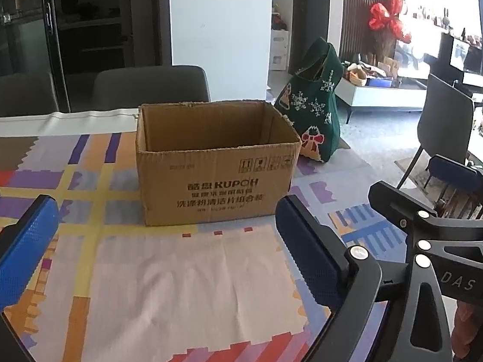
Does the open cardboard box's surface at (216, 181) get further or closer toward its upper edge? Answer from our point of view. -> Closer.
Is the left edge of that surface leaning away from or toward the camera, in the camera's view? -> Toward.
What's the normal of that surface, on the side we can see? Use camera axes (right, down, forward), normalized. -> [0.25, 0.67, -0.70]
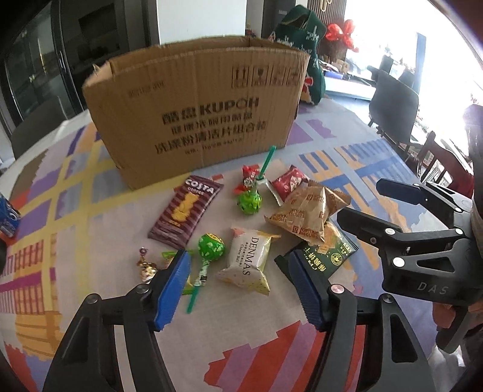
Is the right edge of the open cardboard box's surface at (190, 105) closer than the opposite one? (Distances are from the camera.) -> No.
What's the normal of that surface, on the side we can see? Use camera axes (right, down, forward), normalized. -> [0.38, 0.78, -0.50]
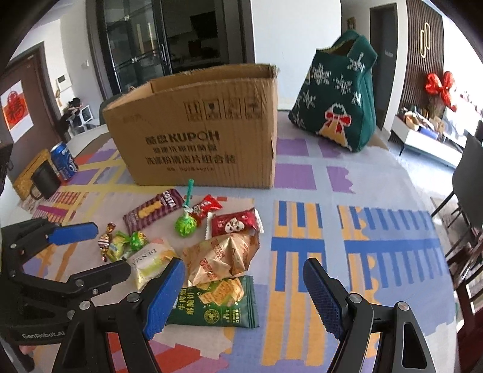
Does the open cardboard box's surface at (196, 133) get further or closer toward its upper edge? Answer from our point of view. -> Closer.
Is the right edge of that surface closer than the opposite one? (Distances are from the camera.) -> Yes.
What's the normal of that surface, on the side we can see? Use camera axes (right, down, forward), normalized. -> [-0.15, 0.71, -0.69]
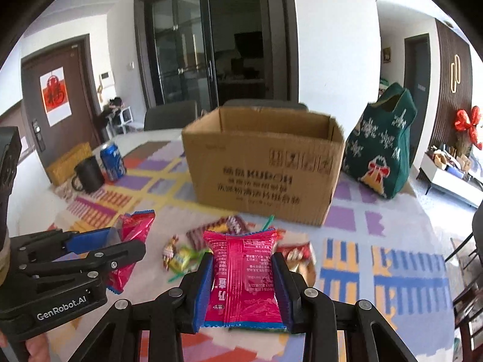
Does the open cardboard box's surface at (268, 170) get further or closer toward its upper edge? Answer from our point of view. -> Closer.
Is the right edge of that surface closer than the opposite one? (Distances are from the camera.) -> Yes.
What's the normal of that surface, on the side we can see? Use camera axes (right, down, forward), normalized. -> [-0.33, 0.57, -0.75]
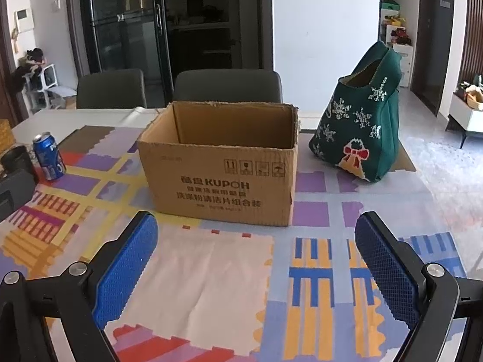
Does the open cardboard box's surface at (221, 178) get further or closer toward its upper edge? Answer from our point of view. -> Closer.
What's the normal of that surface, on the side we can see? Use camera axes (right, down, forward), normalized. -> [-0.19, 0.65, -0.74]
